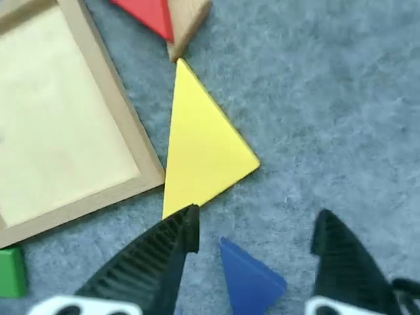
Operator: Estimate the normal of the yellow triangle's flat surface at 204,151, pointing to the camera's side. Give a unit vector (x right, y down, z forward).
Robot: x=-0.14, y=0.19, z=-0.97
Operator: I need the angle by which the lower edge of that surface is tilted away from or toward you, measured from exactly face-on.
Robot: away by 10 degrees
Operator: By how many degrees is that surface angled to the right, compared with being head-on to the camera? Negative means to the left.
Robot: -9
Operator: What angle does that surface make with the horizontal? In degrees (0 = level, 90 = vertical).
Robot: 3 degrees
